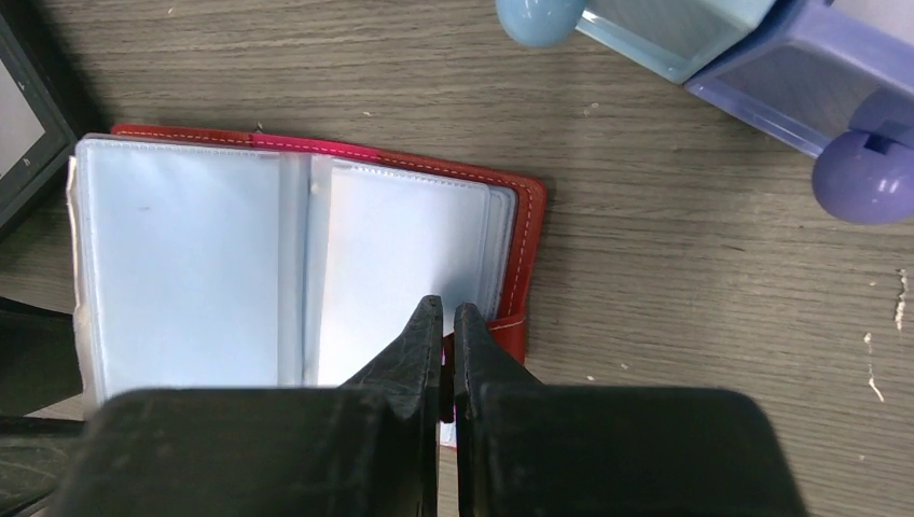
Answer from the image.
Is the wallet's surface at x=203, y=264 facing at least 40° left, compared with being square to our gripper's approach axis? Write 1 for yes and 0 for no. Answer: 0
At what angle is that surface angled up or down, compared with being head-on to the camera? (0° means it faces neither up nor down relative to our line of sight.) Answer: 15° down
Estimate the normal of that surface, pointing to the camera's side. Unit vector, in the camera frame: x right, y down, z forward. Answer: x=0.26, y=0.25, z=-0.93
